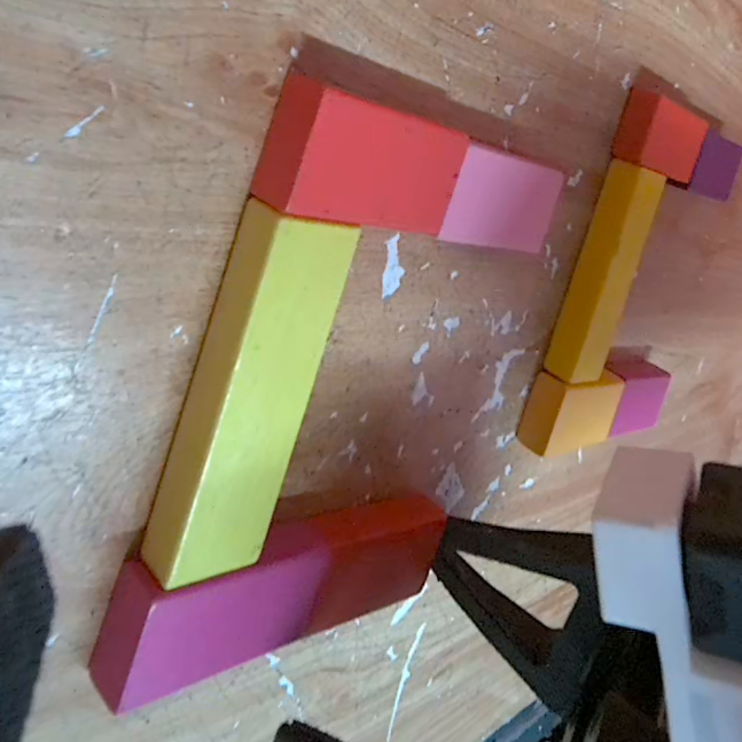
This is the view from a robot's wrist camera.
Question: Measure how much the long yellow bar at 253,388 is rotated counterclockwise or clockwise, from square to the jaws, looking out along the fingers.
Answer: clockwise by 19°

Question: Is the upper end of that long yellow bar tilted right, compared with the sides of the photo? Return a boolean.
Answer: true

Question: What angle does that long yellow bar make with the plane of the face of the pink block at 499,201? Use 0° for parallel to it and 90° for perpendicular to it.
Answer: 2°

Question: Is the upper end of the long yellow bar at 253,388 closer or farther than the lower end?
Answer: closer

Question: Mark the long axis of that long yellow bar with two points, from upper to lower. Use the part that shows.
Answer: 304,208 and 193,597

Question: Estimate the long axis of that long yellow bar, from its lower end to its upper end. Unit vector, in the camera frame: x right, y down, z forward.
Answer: [0.29, -0.90, -0.33]

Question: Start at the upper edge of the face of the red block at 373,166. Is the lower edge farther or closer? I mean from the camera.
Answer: farther

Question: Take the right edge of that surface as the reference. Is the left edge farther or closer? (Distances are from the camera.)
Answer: closer

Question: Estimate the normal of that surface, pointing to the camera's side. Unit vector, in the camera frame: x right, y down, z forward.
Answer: [0.68, 0.45, -0.58]

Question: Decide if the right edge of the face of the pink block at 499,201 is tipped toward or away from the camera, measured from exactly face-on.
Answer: away

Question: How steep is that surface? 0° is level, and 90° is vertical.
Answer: 2°

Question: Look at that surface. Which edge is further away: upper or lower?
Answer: lower

